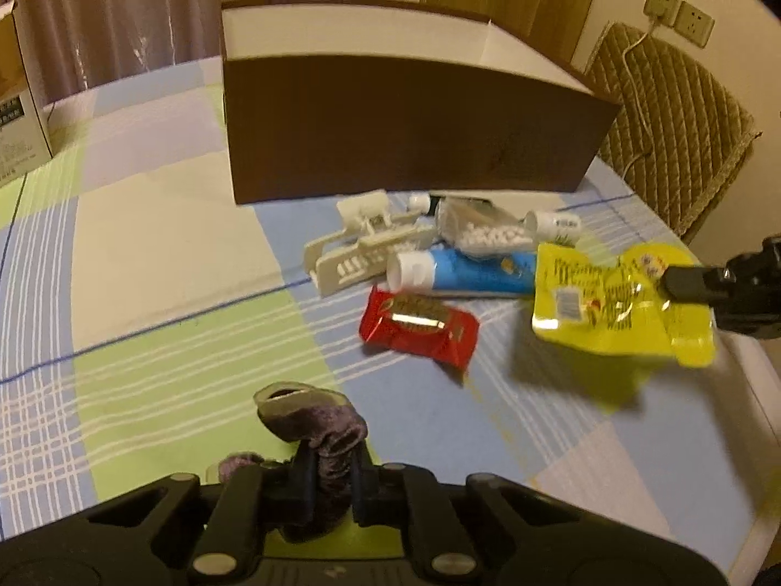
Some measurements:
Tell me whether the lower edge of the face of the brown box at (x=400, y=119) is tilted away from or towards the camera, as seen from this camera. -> away
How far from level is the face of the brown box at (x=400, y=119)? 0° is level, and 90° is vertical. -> 90 degrees
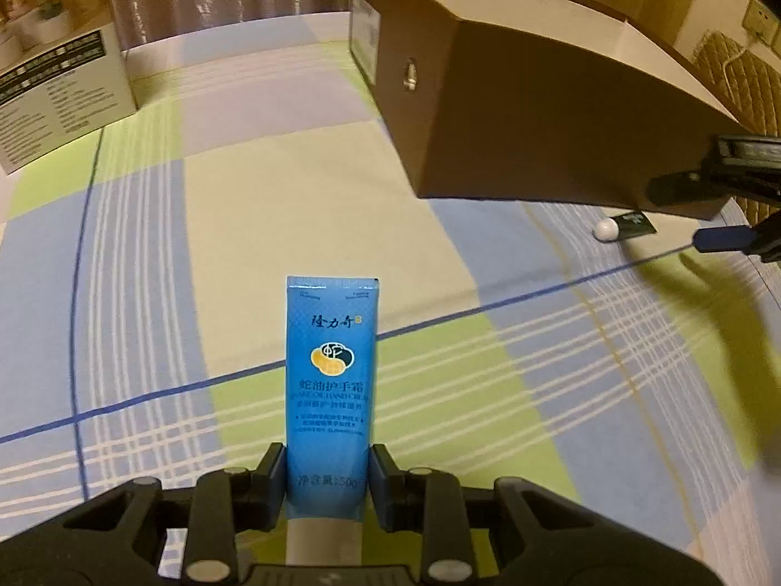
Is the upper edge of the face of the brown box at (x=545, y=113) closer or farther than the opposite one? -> closer
